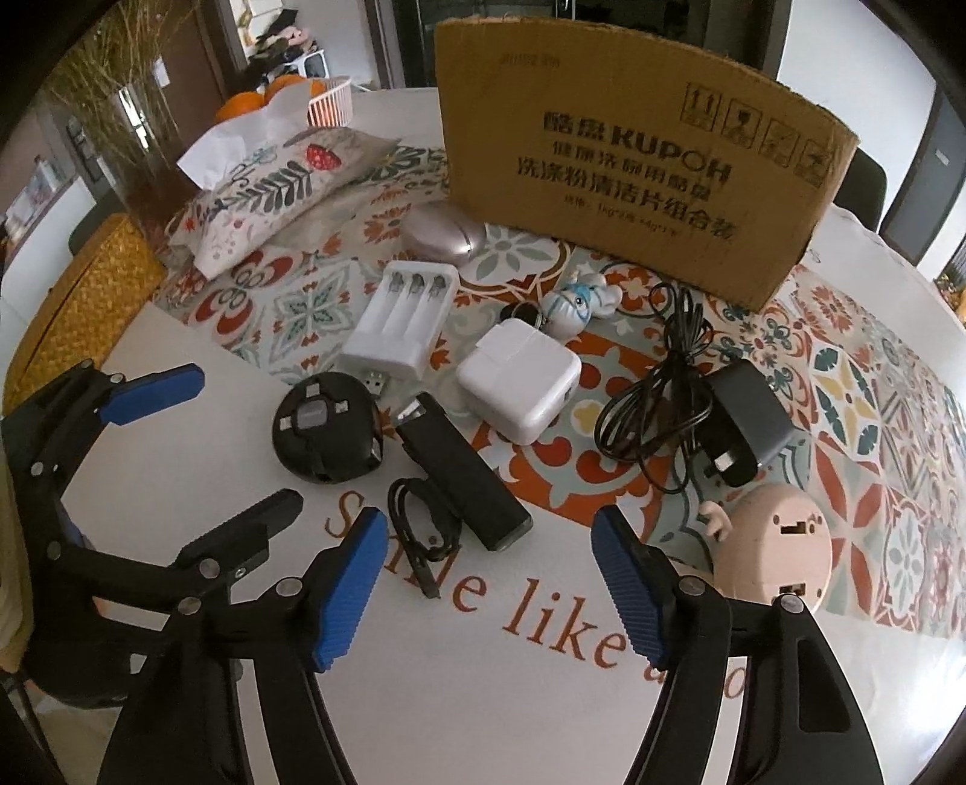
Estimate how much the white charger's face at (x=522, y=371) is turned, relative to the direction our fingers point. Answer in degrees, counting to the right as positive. -5
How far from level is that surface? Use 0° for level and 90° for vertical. 2°.
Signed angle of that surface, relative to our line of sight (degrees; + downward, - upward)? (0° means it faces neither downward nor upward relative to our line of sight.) -30
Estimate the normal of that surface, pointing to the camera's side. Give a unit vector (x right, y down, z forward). x=-0.08, y=-0.46, z=-0.89
